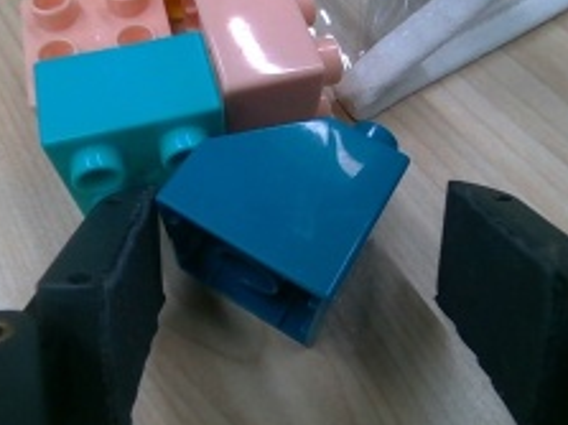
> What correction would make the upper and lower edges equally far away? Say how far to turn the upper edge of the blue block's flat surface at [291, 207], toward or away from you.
turn it toward me by 27°
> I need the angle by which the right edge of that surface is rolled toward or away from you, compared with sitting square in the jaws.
toward me by 3°
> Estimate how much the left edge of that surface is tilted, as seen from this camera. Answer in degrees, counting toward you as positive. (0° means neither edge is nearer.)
2
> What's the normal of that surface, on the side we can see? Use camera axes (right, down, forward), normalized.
x=0.01, y=-0.44, z=-0.90
